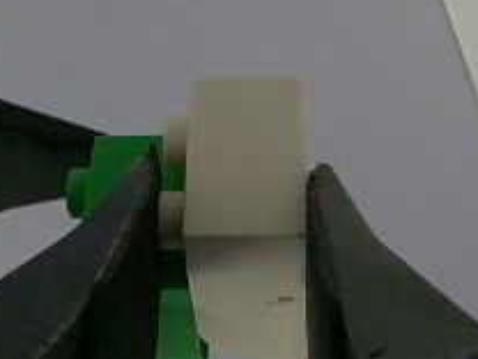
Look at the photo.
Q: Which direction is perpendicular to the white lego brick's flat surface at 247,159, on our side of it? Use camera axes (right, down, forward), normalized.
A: [-0.03, -0.50, -0.87]
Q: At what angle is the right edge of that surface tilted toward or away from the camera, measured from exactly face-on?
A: toward by 1 degree
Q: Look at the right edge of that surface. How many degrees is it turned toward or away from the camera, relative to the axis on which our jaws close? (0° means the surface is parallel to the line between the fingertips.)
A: 0 degrees
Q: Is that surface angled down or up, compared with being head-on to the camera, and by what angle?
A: up by 31 degrees
